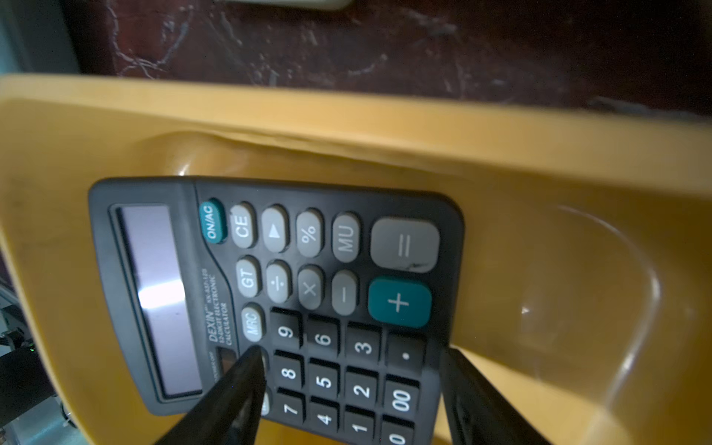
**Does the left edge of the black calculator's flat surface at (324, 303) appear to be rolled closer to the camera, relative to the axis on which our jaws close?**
No

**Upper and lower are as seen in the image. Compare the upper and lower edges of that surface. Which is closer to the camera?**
Upper

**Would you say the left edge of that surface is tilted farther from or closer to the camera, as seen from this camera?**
Farther

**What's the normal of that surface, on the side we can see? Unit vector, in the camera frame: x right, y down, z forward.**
[-0.21, 0.25, -0.95]

